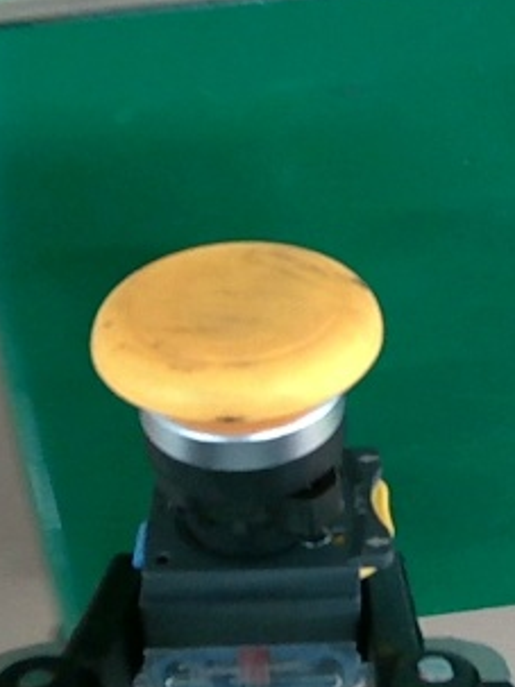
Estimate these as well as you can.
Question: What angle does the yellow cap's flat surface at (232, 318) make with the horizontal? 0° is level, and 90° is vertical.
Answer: 68°.

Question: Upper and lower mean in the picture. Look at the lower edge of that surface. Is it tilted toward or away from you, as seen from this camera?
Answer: Toward.

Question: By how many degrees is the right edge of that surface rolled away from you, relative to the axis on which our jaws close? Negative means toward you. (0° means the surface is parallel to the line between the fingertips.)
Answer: 1

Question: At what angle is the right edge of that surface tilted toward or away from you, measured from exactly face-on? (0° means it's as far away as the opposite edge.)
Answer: 5° toward.

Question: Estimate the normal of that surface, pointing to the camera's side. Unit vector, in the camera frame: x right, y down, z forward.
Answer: x=-0.04, y=-0.72, z=-0.69

